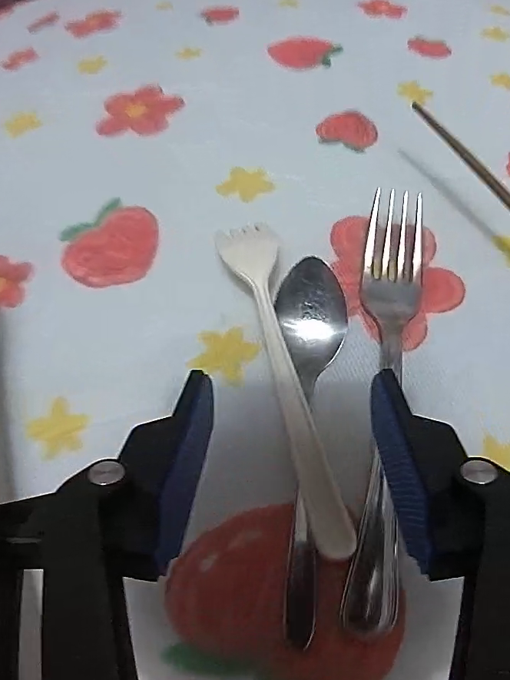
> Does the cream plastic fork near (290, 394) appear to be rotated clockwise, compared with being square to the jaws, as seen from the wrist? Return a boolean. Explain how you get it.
Ends: upper (242, 225); lower (341, 560)
Axis, lower to upper (right, down, forward): [-0.24, -0.91, 0.33]
Fingers: [0.06, -0.41, 0.91]
Result: False
